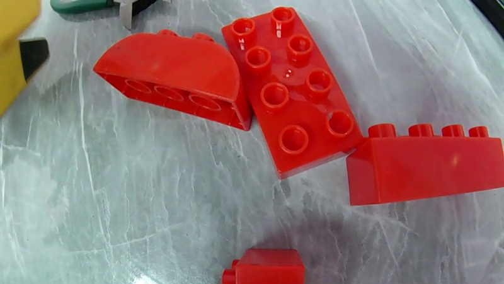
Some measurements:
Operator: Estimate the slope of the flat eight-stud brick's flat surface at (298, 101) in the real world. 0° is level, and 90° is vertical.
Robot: 1 degree
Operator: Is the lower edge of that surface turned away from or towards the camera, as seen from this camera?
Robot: towards
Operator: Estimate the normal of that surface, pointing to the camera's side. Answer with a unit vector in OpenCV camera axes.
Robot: [-0.11, -0.26, -0.96]
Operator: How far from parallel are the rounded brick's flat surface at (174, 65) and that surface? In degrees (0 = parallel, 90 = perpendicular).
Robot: 2 degrees
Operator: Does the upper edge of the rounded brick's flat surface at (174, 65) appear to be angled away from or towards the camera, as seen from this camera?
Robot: away
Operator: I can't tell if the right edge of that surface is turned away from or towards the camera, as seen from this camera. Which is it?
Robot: towards
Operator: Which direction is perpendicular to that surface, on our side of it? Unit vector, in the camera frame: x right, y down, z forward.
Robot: [-0.12, -0.22, -0.97]
